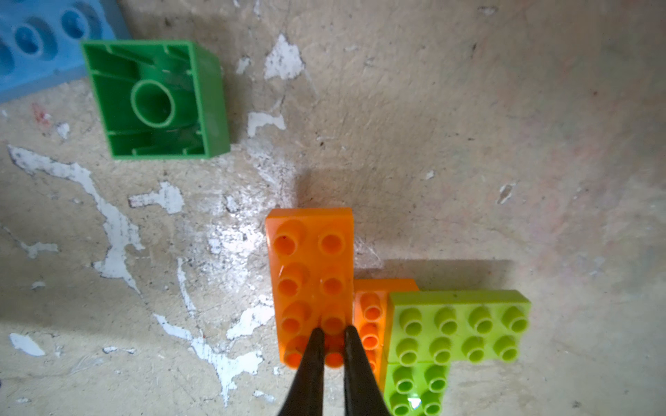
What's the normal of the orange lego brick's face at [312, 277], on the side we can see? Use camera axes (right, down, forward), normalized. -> x=-0.03, y=0.25, z=-0.97
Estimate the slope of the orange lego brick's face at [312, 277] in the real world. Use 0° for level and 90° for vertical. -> 7°
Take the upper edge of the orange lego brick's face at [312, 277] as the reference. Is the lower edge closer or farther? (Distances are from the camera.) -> farther
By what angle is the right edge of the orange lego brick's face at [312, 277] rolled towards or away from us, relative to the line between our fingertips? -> 2° towards us
